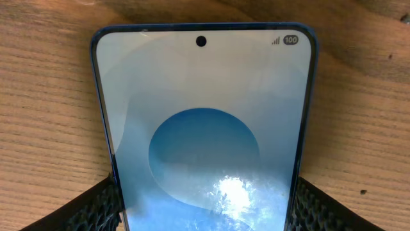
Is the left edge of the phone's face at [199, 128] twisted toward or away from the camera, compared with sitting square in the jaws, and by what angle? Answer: 1° away
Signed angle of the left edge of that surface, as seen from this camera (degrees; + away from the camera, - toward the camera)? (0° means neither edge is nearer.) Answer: 3
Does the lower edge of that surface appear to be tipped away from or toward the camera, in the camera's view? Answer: away
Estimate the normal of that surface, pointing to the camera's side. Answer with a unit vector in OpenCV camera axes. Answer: x=-0.03, y=0.32, z=-0.95
